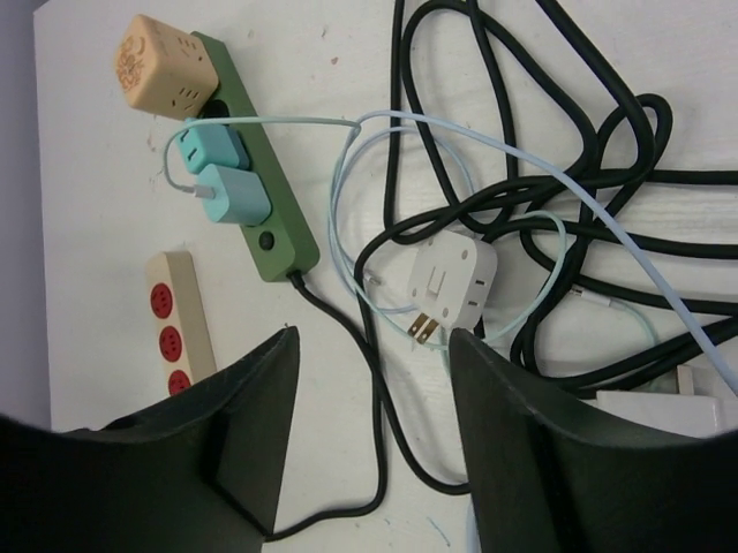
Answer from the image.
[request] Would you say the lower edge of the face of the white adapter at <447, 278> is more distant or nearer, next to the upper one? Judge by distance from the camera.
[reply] nearer
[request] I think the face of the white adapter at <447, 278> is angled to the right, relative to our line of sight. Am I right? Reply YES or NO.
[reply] NO
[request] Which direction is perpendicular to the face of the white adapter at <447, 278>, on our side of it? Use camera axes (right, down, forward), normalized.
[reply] x=-0.87, y=-0.12, z=-0.48
